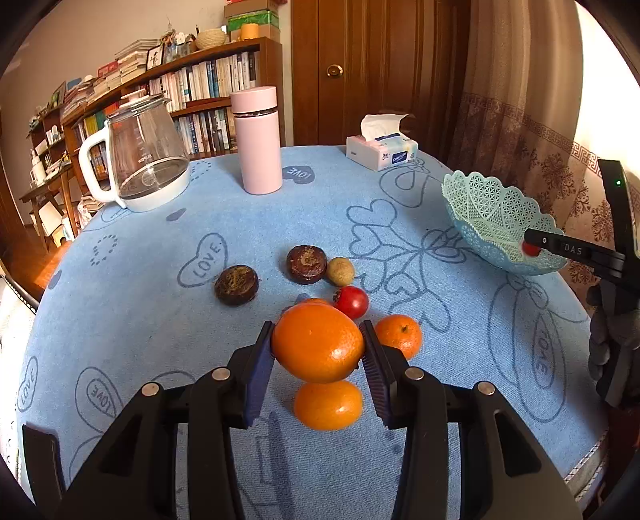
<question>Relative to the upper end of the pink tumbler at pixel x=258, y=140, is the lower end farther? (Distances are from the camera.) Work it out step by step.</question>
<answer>Ends: lower x=264, y=194; upper x=254, y=87
Axis, upper to lower (right, down, forward): (-0.03, 0.70, 0.71)
Result: Yep</answer>
